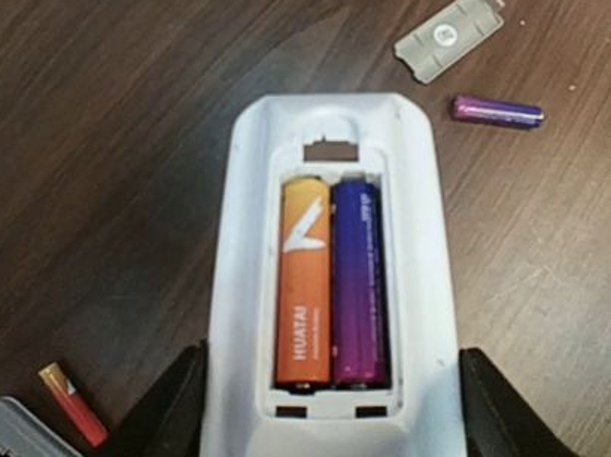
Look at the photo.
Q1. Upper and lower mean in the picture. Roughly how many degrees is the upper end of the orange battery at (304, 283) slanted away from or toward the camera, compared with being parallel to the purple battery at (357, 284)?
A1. 0°

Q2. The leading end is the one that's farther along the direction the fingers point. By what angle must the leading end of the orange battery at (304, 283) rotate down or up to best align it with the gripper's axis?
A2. turn it down by 27°

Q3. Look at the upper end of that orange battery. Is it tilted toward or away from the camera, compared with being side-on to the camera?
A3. away from the camera

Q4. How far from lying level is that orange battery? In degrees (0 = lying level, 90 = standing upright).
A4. 24°

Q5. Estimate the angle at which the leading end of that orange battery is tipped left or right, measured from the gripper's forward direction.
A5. 0°

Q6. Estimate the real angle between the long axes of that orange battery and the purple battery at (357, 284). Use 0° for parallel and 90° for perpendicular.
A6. 1°

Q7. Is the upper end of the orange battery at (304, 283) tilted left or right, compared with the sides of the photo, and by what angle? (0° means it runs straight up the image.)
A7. right by 2°

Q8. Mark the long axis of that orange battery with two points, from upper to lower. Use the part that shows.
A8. (308, 179) and (301, 387)

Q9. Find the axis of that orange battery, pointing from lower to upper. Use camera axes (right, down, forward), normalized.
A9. x=0.04, y=-0.90, z=0.43

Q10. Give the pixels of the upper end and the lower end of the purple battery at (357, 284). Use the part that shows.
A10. (353, 180) and (361, 387)

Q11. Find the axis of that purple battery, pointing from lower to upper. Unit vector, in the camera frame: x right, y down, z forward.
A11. x=0.02, y=-0.90, z=0.43

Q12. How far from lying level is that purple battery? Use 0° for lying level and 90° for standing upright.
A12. 24°

